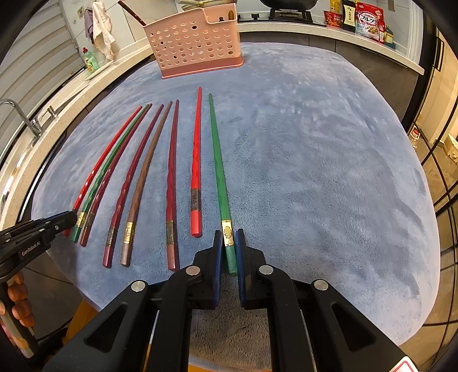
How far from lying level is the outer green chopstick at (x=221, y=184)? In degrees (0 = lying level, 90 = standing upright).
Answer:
1°
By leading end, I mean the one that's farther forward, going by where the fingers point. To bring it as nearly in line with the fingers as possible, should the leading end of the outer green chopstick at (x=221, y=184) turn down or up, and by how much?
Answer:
turn it down by 43°
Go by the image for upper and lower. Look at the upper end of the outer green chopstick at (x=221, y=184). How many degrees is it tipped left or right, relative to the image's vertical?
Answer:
left by 7°
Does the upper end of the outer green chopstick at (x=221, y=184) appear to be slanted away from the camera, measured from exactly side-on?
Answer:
yes
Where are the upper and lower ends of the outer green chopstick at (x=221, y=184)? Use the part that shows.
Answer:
(x=210, y=93) and (x=233, y=275)
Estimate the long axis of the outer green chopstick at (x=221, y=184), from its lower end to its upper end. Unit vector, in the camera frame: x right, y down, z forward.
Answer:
[-0.13, -0.82, 0.56]
